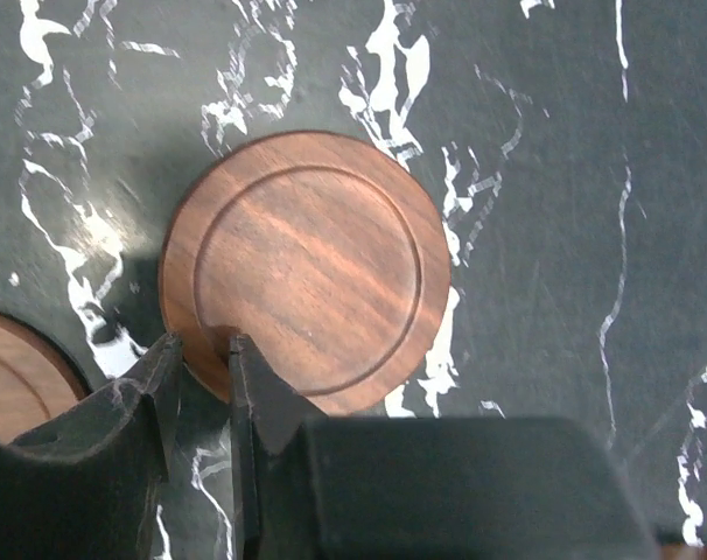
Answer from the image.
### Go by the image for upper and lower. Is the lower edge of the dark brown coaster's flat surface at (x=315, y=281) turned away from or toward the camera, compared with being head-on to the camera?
away from the camera

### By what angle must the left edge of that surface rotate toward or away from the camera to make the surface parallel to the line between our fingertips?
turn it 3° away from the camera

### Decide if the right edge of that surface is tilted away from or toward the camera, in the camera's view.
away from the camera

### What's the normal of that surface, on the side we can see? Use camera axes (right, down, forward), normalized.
[0.30, 0.19, -0.93]

